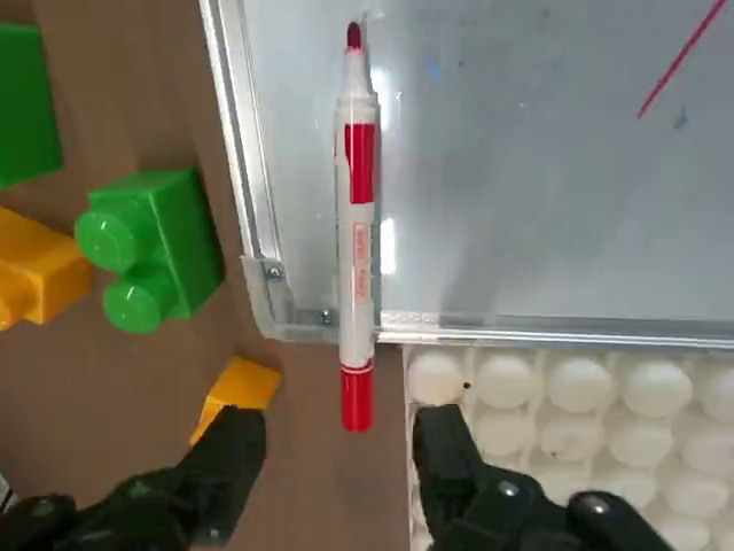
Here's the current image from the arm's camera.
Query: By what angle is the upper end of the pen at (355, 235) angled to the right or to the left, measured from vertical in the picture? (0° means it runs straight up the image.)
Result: 0 degrees
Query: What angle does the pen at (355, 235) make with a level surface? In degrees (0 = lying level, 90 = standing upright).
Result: 5 degrees
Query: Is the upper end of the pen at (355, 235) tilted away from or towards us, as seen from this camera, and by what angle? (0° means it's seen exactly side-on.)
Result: Towards by 18 degrees
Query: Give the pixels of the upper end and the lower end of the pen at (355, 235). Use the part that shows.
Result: (356, 22) and (355, 431)
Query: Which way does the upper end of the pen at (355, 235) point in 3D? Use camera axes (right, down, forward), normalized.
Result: [0.01, -0.94, -0.35]
